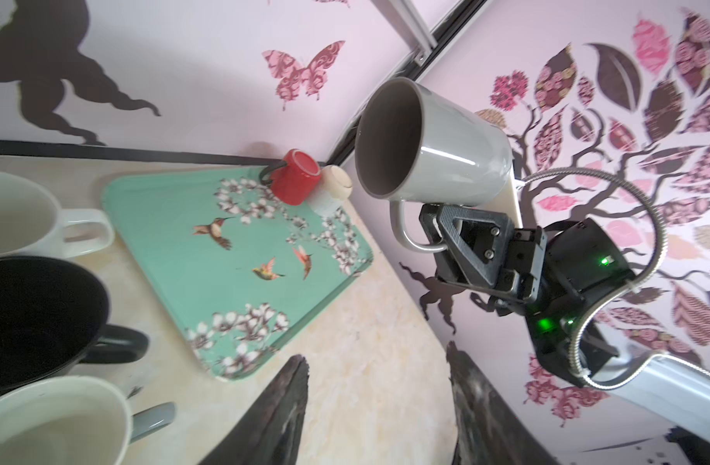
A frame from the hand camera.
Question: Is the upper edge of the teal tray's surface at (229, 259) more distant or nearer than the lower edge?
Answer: more distant

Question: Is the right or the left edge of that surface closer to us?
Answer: the left edge

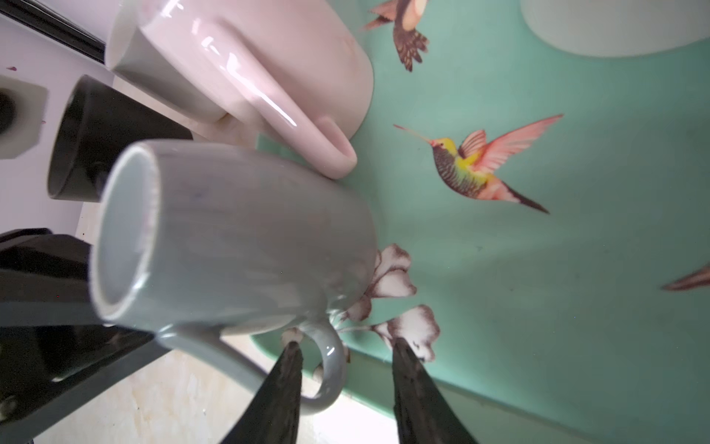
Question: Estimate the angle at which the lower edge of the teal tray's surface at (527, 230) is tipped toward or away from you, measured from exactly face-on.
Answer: 6° toward me

